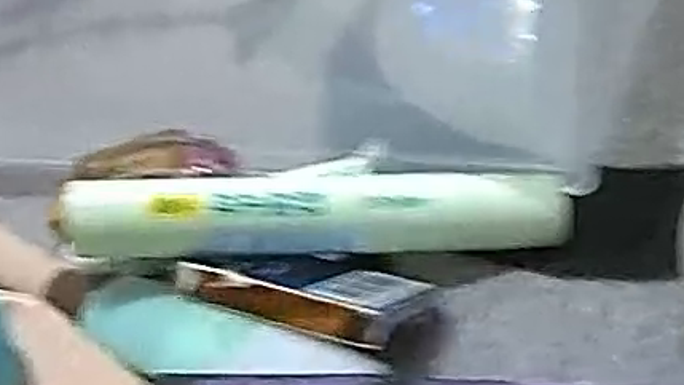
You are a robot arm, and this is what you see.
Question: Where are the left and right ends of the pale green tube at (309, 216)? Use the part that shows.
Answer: (53, 220) and (570, 211)

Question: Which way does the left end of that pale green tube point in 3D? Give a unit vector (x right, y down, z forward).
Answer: [-1.00, 0.01, -0.03]

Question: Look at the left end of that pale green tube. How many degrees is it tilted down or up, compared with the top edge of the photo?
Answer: 1° down

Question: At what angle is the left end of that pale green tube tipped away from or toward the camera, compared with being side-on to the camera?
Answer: 0°

